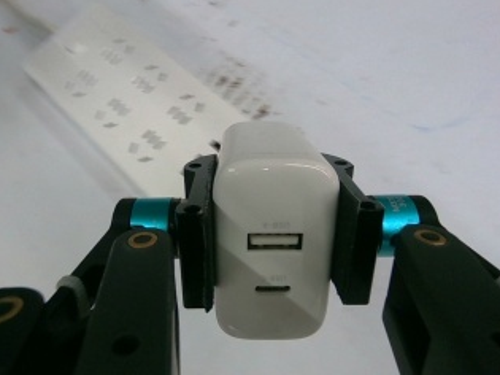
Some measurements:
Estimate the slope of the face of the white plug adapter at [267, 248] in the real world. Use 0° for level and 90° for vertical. 36°.
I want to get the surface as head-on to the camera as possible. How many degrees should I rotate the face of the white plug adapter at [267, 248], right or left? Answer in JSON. {"turn": "left", "degrees": 7}
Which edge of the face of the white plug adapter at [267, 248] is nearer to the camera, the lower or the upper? The upper edge.
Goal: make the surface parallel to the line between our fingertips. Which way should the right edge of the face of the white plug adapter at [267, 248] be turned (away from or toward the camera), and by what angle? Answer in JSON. {"turn": "toward", "degrees": 1}
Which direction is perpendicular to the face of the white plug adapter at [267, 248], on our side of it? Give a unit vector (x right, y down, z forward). x=0.07, y=0.30, z=-0.95
